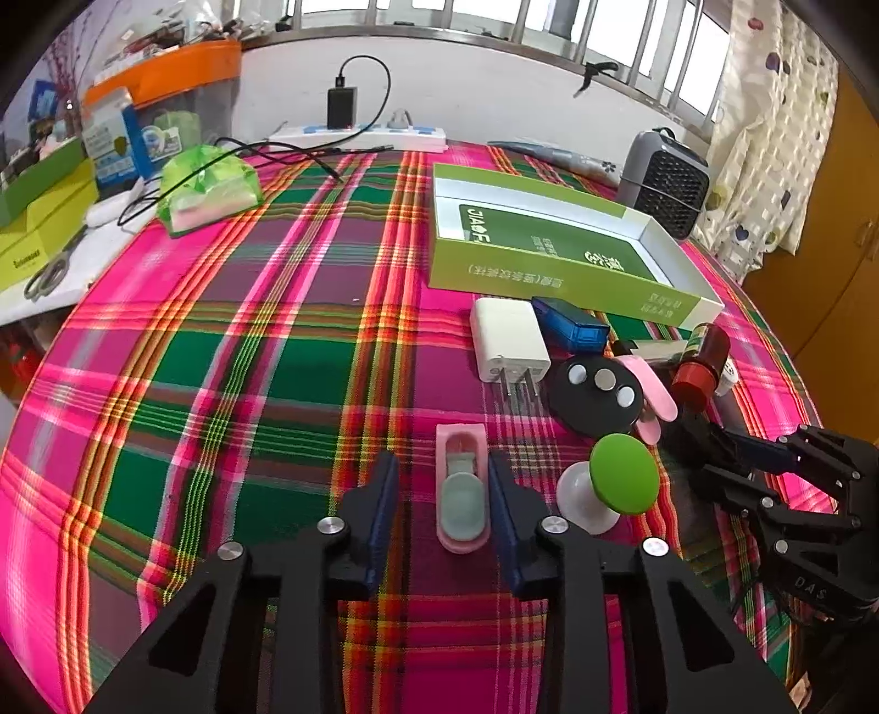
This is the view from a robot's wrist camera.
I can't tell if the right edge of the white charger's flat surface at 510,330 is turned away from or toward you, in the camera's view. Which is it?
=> away
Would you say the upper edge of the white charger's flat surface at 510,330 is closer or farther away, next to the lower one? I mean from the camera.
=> farther away
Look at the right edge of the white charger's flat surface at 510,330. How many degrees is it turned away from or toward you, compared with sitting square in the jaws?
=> away by 4 degrees
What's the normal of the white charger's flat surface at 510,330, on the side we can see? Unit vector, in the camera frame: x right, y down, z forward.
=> (0.09, -0.60, -0.80)
